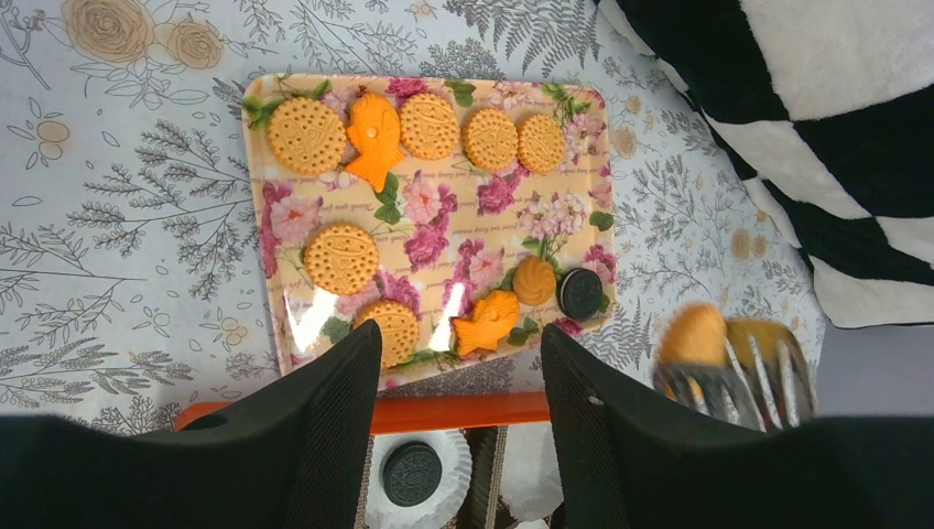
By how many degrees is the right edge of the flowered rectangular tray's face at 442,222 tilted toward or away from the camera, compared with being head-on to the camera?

Away by 26°

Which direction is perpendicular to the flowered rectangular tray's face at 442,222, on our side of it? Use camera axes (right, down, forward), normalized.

(0.49, 0.07, -0.87)

